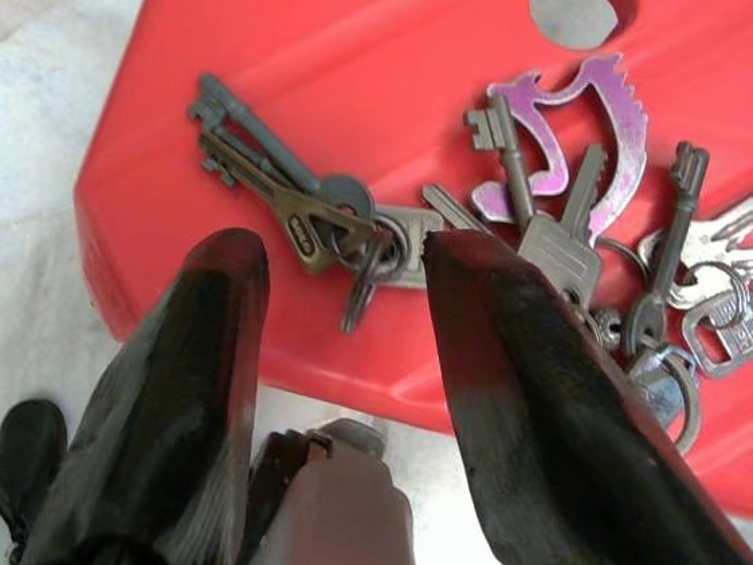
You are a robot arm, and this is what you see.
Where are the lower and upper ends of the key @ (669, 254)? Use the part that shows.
(636, 358) and (703, 144)
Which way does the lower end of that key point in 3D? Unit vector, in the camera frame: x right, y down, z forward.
(-0.39, 0.91, -0.18)
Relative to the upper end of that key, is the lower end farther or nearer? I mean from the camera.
nearer
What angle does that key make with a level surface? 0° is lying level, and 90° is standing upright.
1°
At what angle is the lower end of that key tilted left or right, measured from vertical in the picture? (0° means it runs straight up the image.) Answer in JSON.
{"direction": "left", "degrees": 18}
